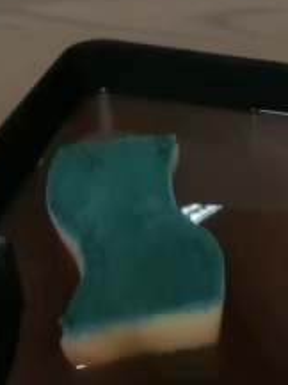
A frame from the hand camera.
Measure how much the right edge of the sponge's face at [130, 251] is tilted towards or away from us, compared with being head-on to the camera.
6 degrees towards
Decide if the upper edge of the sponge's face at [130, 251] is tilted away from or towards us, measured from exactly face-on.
away
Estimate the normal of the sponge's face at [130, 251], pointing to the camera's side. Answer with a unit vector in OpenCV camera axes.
x=-0.07, y=-0.70, z=-0.71
